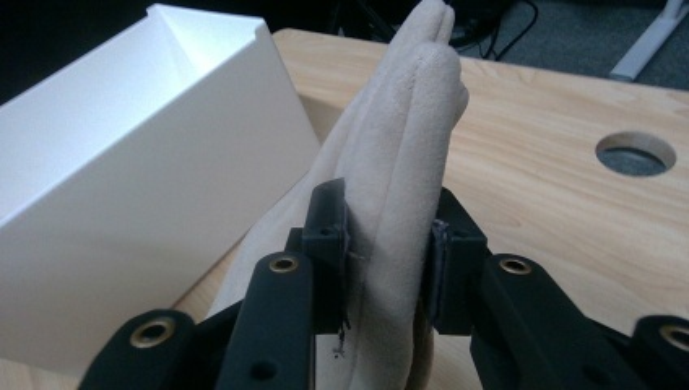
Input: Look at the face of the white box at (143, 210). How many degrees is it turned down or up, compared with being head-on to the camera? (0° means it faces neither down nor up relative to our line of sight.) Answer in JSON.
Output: {"direction": "down", "degrees": 26}
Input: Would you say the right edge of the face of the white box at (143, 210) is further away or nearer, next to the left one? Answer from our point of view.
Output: Further away
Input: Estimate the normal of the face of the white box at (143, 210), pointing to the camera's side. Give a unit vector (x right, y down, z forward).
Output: (0.71, 0.39, -0.58)
